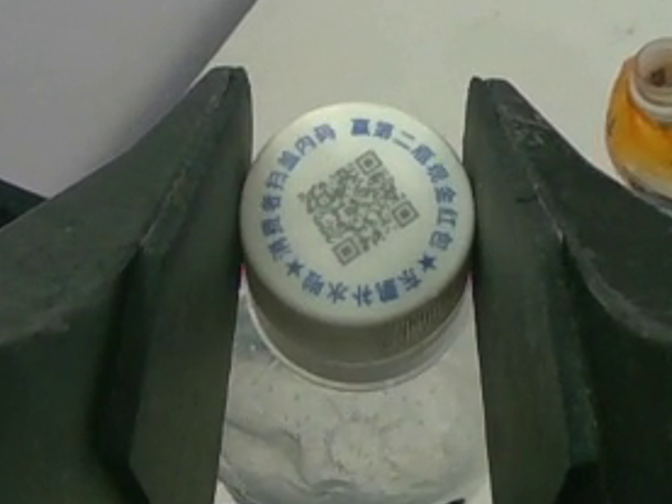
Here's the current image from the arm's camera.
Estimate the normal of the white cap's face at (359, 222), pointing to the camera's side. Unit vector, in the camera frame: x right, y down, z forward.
(-0.03, -0.41, -0.91)

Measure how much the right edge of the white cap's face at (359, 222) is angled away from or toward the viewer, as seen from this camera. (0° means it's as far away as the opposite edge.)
0°.

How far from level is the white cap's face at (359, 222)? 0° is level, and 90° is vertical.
22°.

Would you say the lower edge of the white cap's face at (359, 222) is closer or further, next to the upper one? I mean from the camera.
Closer.

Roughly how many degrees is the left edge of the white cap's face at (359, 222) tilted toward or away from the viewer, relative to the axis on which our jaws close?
0°.

